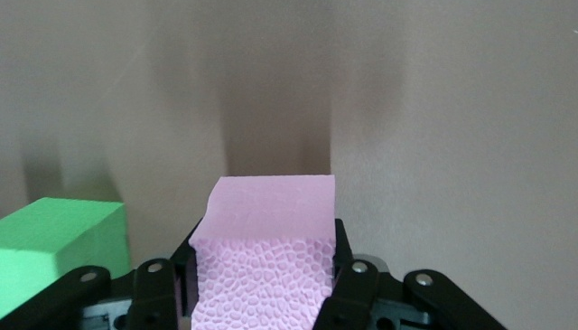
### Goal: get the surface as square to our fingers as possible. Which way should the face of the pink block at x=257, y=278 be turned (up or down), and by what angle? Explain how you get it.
Normal (right, down, forward): (-0.08, 0.24, -0.97)
Fingers: (0.01, -0.22, 0.97)
Result: Turn it 1° up.

